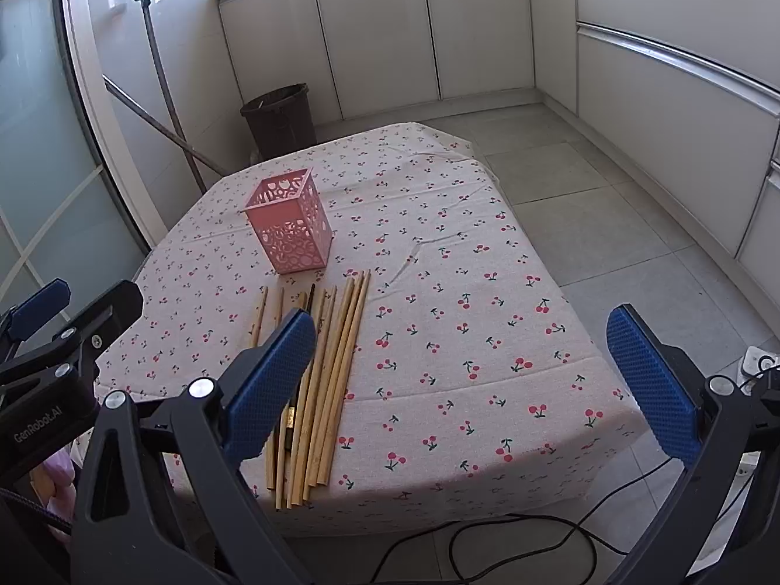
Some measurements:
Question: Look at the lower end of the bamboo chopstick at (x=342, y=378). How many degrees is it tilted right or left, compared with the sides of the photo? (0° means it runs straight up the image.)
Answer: 12° left.

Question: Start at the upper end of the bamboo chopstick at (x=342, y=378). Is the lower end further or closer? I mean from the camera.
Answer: Closer.

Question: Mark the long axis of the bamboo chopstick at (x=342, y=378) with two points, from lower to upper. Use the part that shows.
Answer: (x=323, y=485) and (x=368, y=270)

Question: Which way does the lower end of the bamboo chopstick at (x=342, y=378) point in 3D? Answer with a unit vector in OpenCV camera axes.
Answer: [-0.14, 0.74, -0.66]

